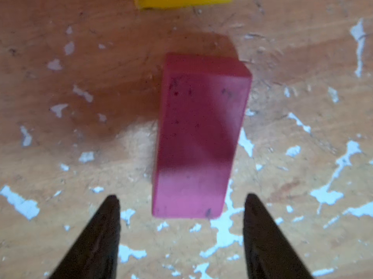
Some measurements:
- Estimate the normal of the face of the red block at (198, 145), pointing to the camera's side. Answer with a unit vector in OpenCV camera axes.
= x=0.08, y=0.60, z=-0.80
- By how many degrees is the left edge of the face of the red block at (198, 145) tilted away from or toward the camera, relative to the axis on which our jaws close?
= 4° toward the camera
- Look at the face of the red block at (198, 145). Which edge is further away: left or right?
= the right edge
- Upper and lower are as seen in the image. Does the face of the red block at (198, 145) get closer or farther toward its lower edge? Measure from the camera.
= farther
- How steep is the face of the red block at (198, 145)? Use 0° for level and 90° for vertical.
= 2°
